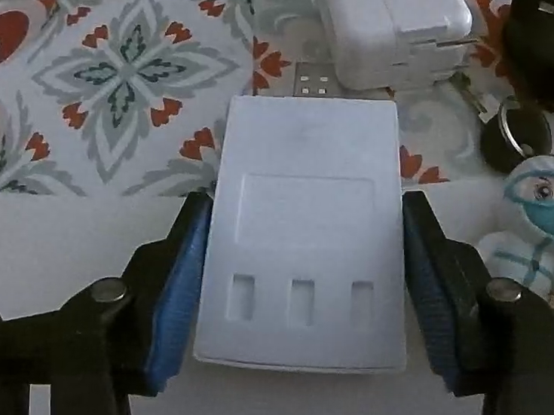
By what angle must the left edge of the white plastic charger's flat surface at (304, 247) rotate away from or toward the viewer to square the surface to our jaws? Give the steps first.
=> Normal (right, down, forward): [-0.03, -0.37, -0.93]
Line between the fingertips: [1.00, 0.01, -0.05]
Result: turn it 1 degree away from the viewer
